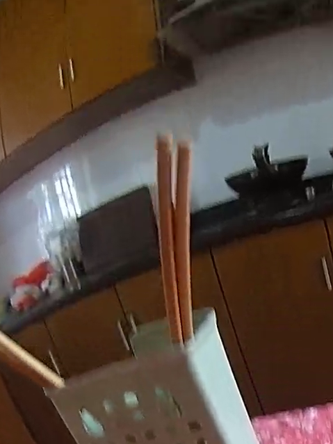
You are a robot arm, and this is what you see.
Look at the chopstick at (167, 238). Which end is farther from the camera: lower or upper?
lower

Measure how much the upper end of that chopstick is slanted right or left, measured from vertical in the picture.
left by 3°

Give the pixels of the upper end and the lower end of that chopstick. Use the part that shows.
(166, 134) and (176, 343)

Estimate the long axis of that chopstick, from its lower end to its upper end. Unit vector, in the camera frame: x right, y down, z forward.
x=-0.08, y=-0.90, z=-0.42

